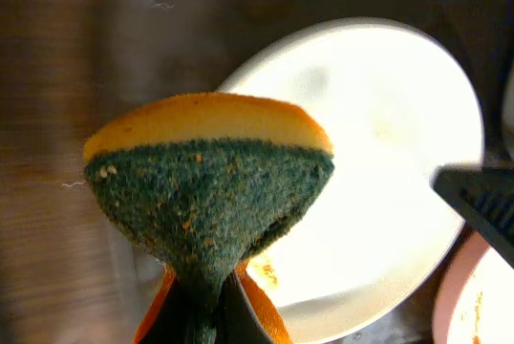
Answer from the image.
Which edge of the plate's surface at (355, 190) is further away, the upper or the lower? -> lower
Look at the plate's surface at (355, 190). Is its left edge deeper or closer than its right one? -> closer
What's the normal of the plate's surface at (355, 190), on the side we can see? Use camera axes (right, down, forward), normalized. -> (0.39, 0.36, -0.85)
